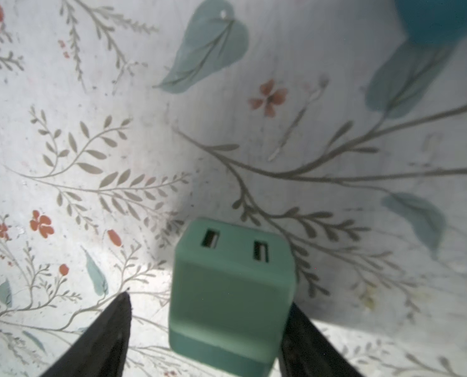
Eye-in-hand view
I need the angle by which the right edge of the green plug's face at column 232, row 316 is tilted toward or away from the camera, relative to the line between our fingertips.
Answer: 13° toward
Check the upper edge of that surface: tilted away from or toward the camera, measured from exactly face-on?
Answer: toward
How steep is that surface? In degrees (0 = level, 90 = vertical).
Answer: 6°
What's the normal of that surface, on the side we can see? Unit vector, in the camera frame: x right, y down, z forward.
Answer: x=-0.08, y=0.27, z=-0.96
